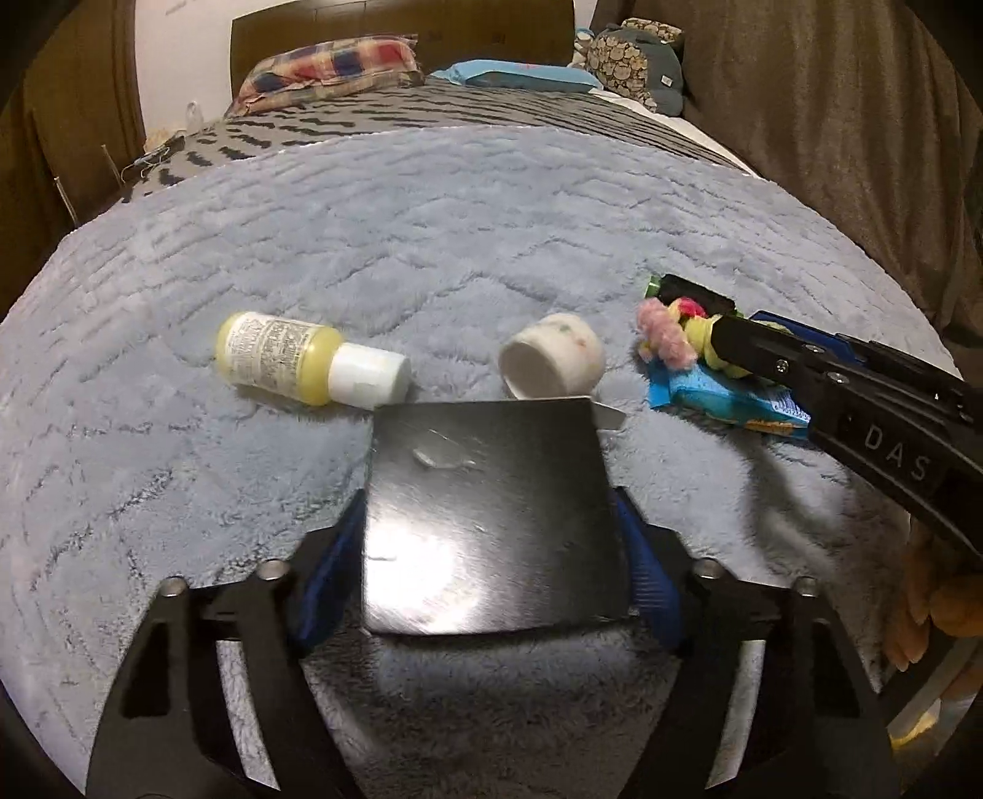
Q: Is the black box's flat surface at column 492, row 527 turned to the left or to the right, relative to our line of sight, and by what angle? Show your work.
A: Normal (right, down, forward): x=0.03, y=-0.57, z=-0.82
Result: 2° right
